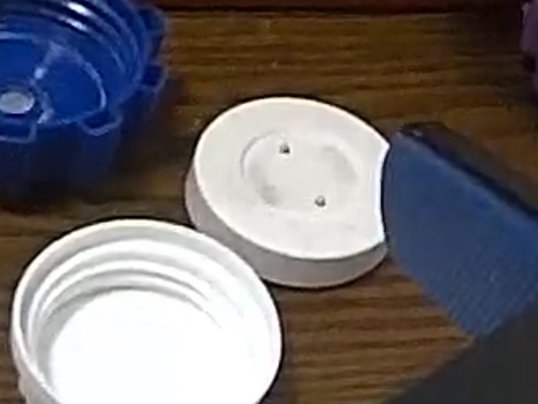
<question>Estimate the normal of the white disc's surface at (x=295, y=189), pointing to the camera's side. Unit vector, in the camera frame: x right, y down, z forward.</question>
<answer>x=0.23, y=-0.64, z=-0.73</answer>
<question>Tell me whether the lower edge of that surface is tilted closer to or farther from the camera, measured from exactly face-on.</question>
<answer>closer</answer>
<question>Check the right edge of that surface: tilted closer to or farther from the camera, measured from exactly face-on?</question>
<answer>farther</answer>
